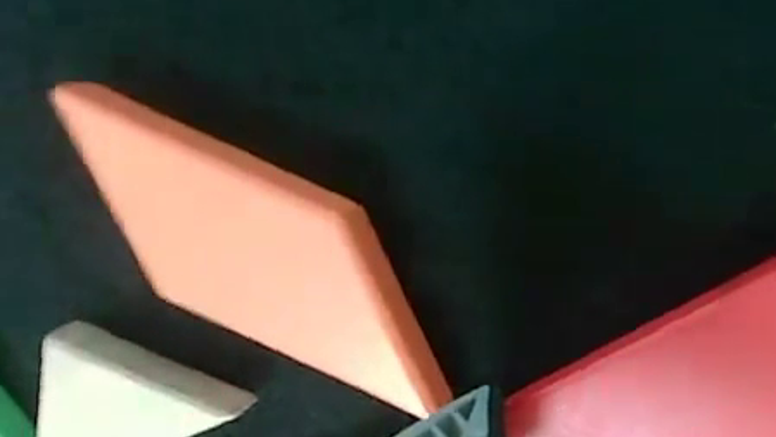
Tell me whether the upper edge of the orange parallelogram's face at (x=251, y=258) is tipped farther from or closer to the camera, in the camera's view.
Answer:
Closer.
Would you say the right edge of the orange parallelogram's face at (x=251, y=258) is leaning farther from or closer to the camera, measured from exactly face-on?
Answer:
Closer.
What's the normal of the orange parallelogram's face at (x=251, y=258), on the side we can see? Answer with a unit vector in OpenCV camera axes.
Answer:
[-0.36, 0.27, -0.89]
